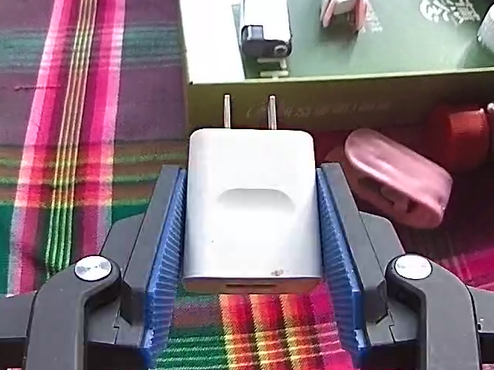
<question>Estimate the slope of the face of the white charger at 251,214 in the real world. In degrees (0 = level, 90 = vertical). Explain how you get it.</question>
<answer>Normal (right, down, forward): (0.08, -0.38, -0.92)
Up: (0.09, -0.45, -0.89)
Result: 4°</answer>
